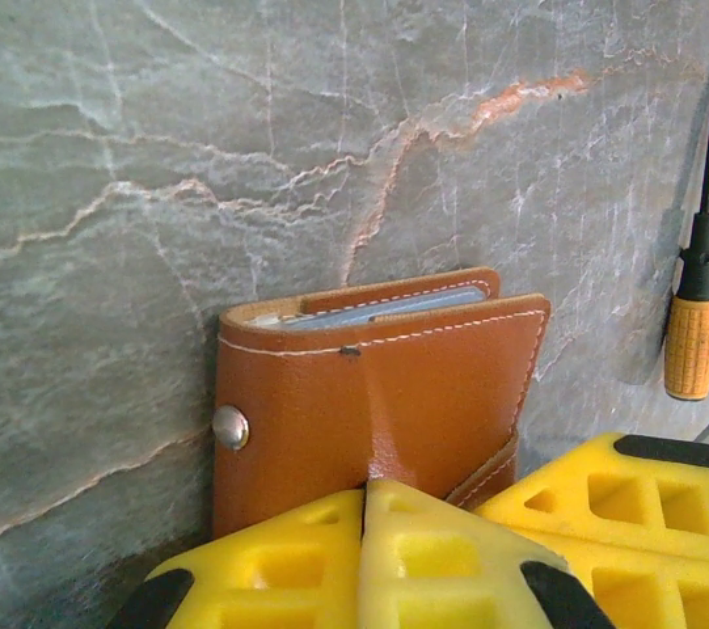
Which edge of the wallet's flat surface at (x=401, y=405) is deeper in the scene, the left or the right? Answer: right
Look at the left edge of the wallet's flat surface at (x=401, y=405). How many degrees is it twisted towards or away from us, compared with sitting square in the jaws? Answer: 38° towards
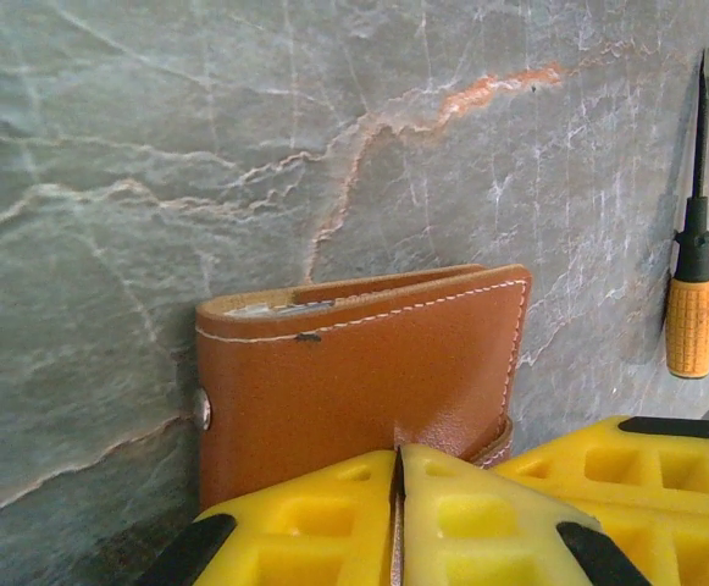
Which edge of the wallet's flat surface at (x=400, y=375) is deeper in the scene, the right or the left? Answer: right
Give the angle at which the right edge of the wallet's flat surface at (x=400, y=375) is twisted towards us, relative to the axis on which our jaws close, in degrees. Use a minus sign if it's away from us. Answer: -42
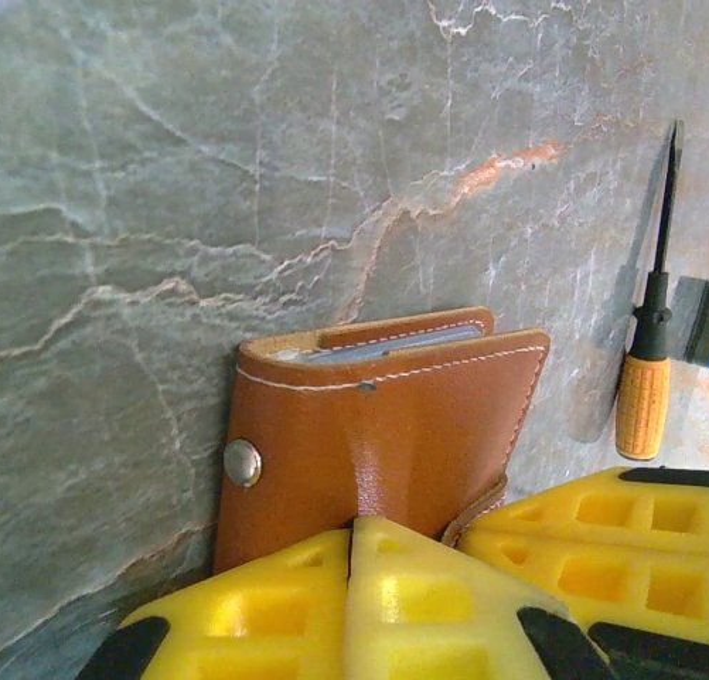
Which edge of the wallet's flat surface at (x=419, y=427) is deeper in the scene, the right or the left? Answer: right
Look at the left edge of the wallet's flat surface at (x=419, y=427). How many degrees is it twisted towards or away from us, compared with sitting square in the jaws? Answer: 45° towards
